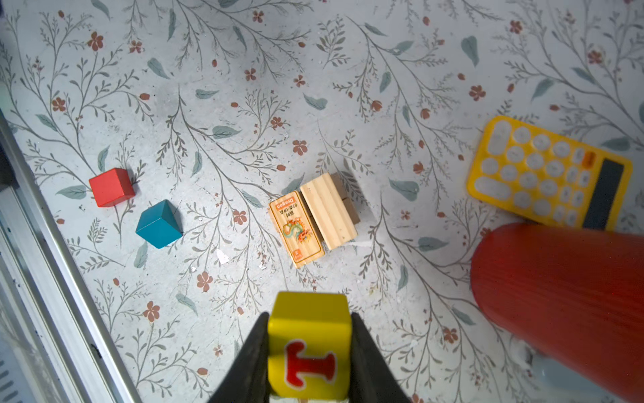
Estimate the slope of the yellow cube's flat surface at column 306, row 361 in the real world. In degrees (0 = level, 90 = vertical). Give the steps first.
Normal (right, down, forward): (0.01, 0.10, -1.00)
Up: (0.03, -0.02, -1.00)
Result: 7°
